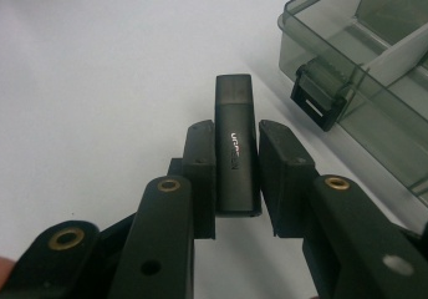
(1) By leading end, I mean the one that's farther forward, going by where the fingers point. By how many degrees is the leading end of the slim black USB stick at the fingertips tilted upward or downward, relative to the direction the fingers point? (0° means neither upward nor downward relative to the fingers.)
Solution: Up by 42 degrees
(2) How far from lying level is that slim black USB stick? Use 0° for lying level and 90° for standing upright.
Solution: 4 degrees
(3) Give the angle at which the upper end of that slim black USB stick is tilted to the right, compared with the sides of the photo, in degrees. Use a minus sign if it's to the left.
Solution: -3
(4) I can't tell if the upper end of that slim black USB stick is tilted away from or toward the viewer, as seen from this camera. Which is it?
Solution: Away
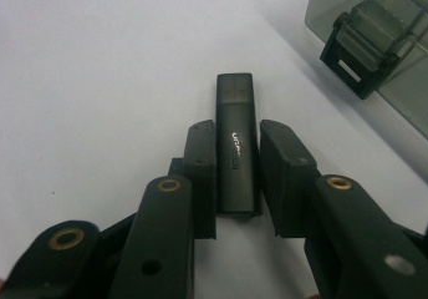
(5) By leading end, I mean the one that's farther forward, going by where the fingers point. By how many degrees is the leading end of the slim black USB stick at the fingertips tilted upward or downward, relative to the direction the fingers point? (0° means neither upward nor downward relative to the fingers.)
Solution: Up by 51 degrees
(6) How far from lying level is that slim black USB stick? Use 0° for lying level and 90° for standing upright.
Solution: 0 degrees
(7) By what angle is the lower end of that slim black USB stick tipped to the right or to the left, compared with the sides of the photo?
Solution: Right by 2 degrees
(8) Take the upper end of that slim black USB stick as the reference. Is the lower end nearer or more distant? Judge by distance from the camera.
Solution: Nearer
